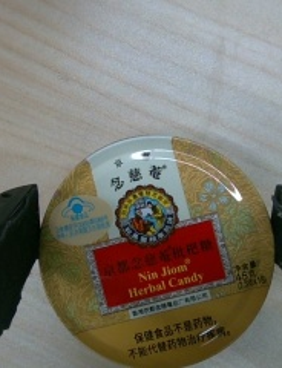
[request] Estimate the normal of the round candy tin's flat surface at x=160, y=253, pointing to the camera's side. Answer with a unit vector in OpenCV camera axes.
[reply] [0.02, 0.03, -1.00]
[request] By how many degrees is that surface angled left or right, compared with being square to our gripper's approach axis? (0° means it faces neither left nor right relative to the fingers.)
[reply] Left by 2 degrees.
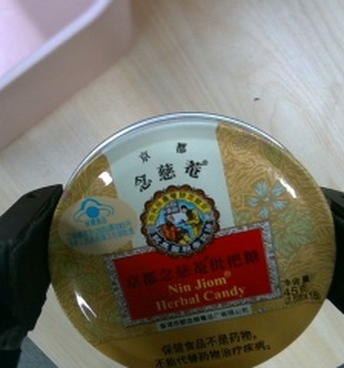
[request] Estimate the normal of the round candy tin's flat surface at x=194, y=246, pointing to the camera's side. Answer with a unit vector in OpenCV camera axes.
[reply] [0.03, 0.24, -0.97]
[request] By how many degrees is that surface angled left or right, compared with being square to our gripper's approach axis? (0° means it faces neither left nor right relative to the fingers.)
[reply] Left by 1 degree.
